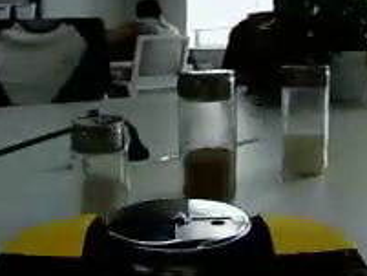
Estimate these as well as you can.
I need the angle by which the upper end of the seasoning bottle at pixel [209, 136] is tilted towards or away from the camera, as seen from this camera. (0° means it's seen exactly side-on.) 14 degrees towards the camera
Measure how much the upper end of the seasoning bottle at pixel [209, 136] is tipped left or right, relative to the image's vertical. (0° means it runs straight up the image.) 4 degrees left
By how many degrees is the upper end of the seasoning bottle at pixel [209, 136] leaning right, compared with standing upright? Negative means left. -4
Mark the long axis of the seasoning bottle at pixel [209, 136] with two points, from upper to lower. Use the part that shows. [204, 71] and [214, 201]
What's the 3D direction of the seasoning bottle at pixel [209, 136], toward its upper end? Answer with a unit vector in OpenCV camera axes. [-0.09, -0.97, -0.24]
